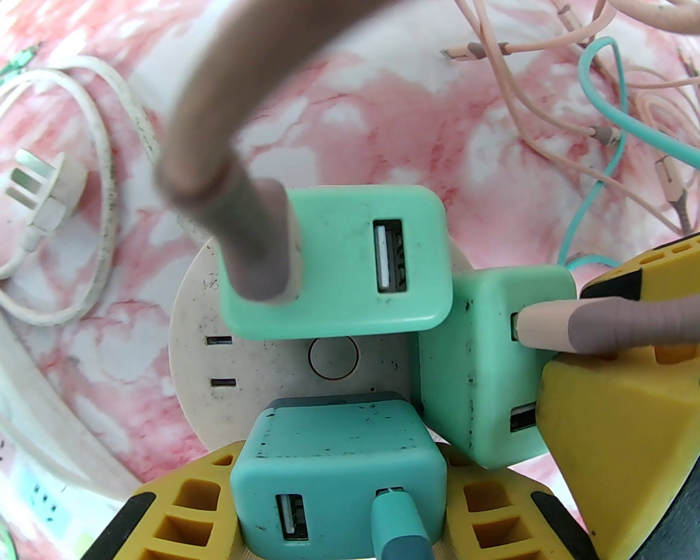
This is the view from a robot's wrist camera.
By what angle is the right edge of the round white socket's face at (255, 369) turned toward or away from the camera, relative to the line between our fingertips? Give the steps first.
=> Normal (right, down, forward): [0.05, 0.02, -1.00]
Line between the fingertips: [1.00, 0.00, 0.08]
Result: 2° toward
